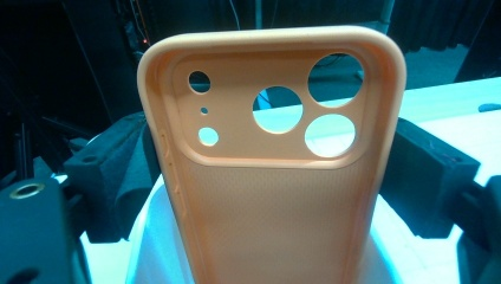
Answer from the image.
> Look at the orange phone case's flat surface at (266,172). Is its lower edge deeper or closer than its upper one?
Deeper
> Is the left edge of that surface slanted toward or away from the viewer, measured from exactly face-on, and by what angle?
4 degrees away from the viewer
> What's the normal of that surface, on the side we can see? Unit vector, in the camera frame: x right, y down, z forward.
[-0.12, 0.36, -0.92]
